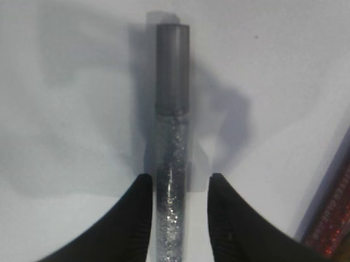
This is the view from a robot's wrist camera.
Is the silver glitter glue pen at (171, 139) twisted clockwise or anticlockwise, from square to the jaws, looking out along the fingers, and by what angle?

1 degree clockwise.

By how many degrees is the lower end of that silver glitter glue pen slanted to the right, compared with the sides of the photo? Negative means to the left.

-1

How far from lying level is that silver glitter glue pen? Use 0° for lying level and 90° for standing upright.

6 degrees.

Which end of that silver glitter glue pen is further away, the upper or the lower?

Lower.

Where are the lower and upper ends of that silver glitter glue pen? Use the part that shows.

(168, 261) and (173, 24)

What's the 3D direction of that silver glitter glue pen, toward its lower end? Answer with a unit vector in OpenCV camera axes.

(-0.02, 0.95, 0.30)

